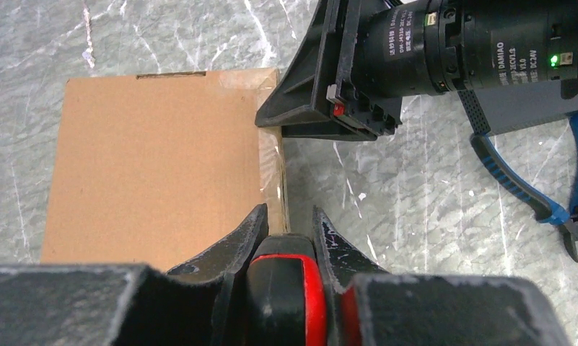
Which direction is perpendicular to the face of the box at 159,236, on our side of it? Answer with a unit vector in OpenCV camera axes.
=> x=0.06, y=-0.42, z=-0.90
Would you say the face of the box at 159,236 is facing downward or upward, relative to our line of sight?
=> up
